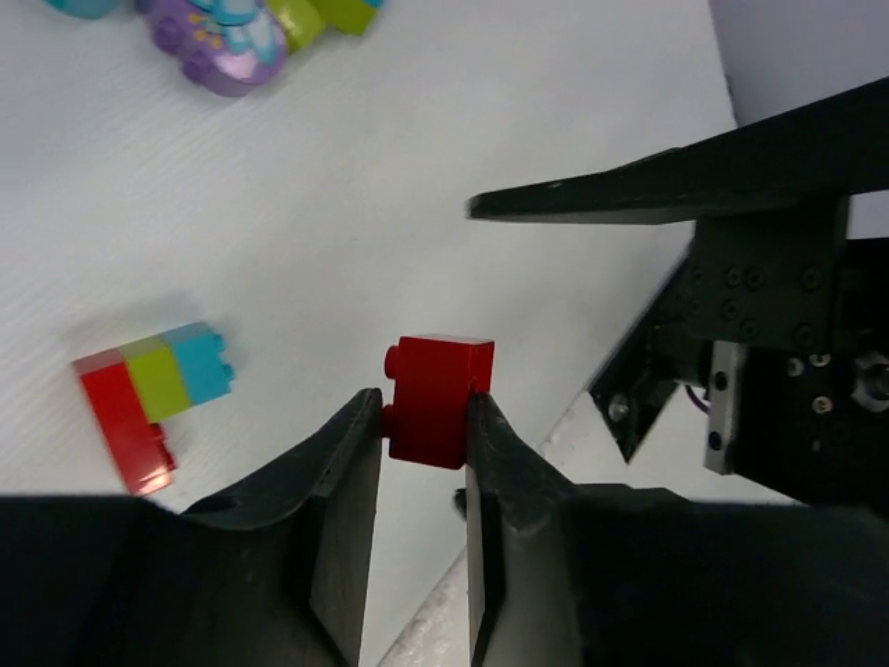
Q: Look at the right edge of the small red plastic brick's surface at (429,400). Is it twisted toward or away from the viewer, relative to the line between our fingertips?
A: toward
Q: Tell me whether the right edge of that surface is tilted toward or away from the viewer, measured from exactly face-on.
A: toward
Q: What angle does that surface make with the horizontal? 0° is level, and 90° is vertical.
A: 51 deg
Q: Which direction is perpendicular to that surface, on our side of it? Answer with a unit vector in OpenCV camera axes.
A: x=-0.20, y=-0.02, z=-0.98
